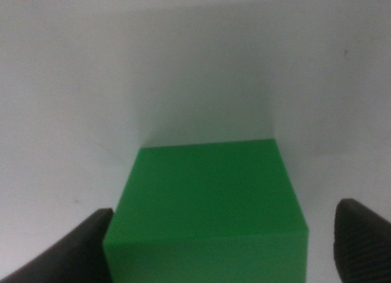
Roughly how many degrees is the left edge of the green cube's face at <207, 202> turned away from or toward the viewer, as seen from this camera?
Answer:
Away from the viewer by 6°
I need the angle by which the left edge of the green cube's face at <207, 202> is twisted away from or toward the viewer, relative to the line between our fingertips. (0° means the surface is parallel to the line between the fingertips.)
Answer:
Away from the viewer by 1°
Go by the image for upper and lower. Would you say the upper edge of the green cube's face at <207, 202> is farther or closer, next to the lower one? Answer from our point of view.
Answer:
Farther
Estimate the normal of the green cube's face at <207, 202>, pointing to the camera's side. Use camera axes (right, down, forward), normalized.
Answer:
[-0.07, -0.89, -0.46]
